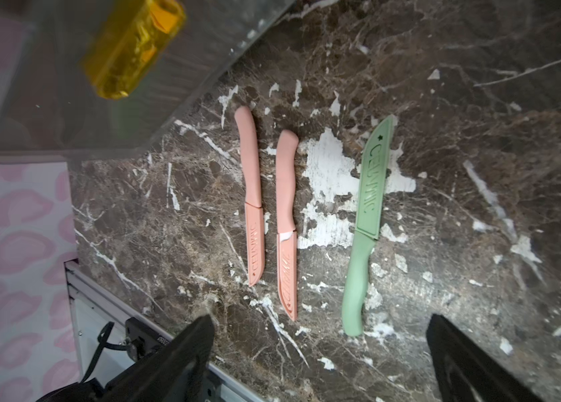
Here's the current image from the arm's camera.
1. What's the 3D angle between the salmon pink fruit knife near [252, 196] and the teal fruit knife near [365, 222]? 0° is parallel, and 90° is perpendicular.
8 degrees
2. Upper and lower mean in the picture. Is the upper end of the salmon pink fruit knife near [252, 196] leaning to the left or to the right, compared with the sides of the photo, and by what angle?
4 degrees left
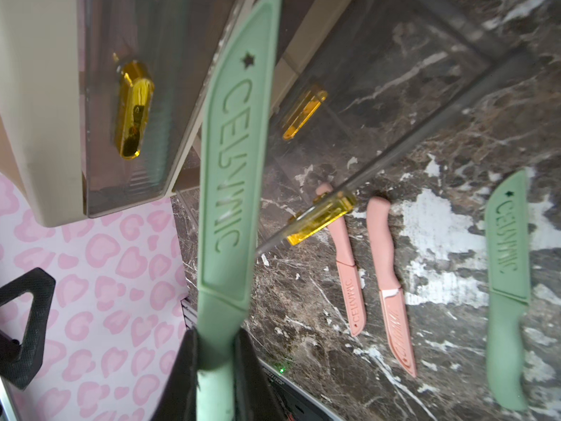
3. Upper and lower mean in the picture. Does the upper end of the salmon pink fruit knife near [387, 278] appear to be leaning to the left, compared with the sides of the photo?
Yep
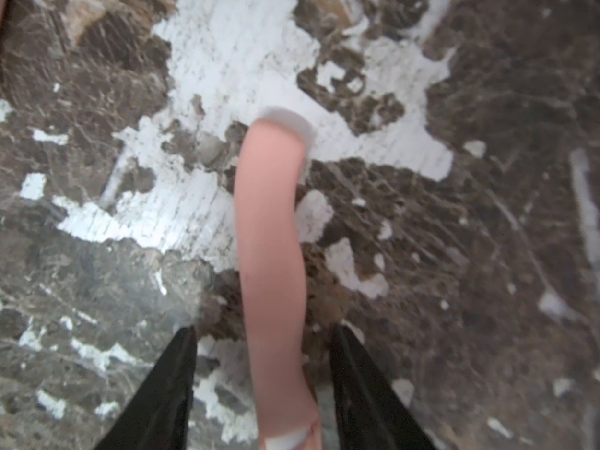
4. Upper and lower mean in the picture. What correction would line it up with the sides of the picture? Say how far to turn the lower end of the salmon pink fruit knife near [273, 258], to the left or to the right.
Turn it 1 degree left
